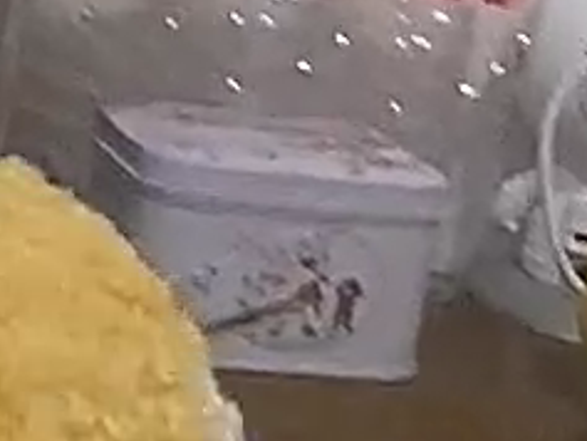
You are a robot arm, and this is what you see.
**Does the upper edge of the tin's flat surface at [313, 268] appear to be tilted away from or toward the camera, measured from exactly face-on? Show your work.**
Normal (right, down, forward): x=0.41, y=0.23, z=-0.88
Result: toward

